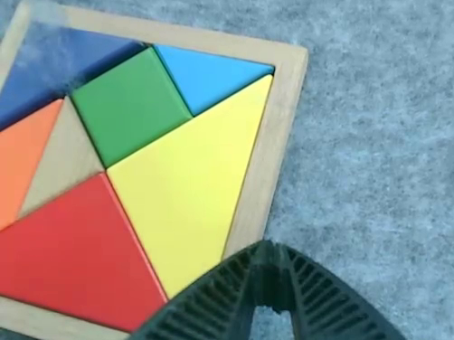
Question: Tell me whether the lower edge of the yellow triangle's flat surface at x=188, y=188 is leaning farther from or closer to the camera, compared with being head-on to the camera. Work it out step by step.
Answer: Normal (right, down, forward): [-0.20, -0.23, -0.95]
Result: Closer

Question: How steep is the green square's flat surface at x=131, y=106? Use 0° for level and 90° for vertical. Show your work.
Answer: Normal (right, down, forward): [-0.22, -0.25, -0.94]
Up: [-0.23, -0.24, -0.94]
Result: 1 deg

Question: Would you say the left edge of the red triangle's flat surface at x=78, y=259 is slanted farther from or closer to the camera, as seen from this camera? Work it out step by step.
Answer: Normal (right, down, forward): [-0.22, -0.20, -0.95]
Result: Farther

